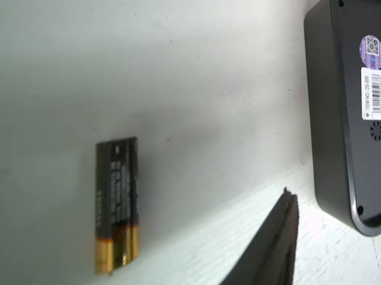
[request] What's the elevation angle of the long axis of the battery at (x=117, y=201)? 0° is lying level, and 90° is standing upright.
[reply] 1 degree
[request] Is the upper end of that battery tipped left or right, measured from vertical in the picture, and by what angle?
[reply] 0 degrees
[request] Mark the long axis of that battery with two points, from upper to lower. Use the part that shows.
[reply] (x=117, y=139) and (x=117, y=270)
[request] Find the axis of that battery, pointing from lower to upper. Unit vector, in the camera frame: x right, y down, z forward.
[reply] [-0.10, -0.99, -0.07]
